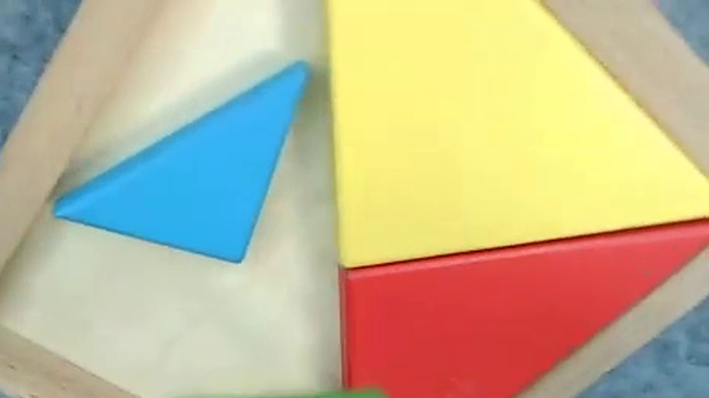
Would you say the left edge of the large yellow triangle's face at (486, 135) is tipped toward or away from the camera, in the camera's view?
toward the camera
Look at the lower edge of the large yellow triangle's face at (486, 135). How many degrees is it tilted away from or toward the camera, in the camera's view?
19 degrees away from the camera
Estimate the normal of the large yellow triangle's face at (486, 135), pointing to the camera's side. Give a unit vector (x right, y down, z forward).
(0.17, 0.38, -0.91)
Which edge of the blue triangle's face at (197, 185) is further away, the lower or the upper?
the lower edge
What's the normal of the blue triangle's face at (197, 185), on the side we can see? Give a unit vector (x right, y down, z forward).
(0.17, 0.37, -0.91)
